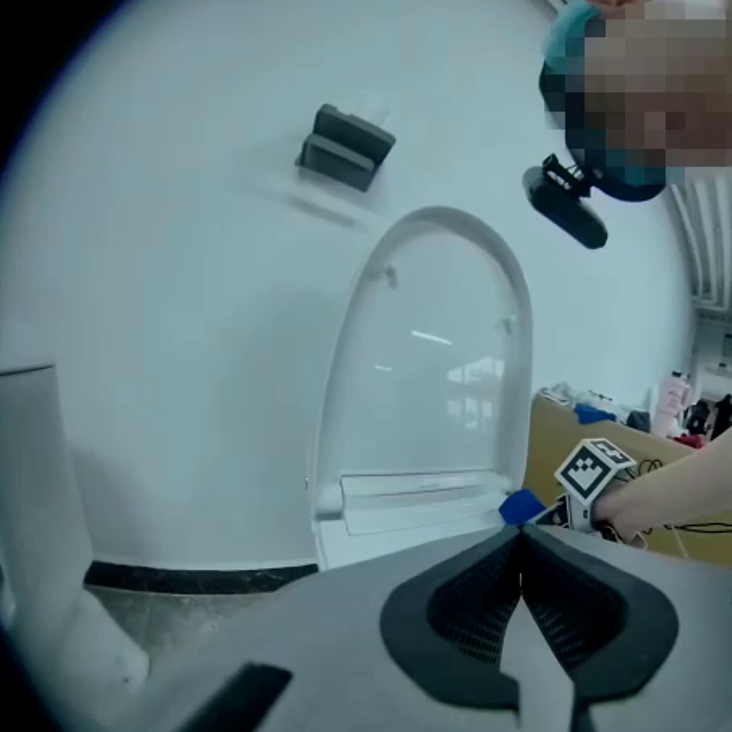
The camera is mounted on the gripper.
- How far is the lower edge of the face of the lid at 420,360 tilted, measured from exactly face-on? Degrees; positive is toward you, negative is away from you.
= 3
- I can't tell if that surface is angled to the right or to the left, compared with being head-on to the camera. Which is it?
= to the right
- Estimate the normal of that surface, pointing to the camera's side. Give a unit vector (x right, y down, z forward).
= x=0.19, y=-0.04, z=-0.98
